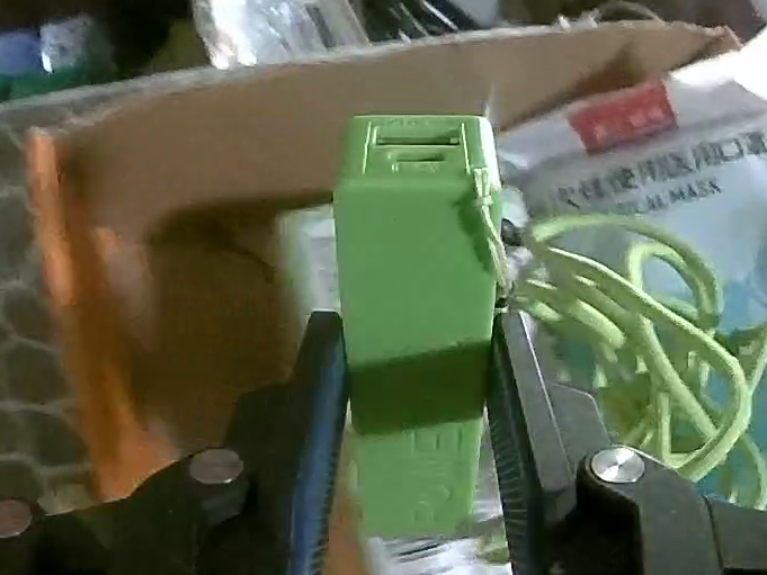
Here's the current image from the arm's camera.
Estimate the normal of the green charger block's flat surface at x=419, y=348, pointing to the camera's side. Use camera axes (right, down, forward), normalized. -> (-0.04, 0.58, -0.81)
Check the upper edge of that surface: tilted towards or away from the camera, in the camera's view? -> Towards
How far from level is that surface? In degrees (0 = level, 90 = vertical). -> 57°
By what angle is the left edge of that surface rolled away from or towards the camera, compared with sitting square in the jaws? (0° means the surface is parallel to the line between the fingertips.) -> 1° away
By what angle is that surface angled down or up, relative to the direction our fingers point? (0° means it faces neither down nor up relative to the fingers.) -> 10° down
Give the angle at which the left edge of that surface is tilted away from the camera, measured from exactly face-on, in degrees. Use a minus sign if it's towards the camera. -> 0
